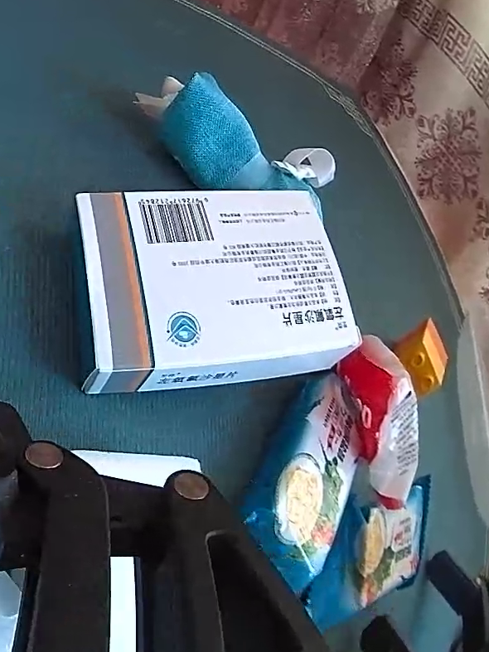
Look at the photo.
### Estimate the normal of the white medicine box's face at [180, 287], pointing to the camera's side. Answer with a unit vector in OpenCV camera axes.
(0.43, -0.42, -0.80)

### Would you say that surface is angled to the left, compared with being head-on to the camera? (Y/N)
N

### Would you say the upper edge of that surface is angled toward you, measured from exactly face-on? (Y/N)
N

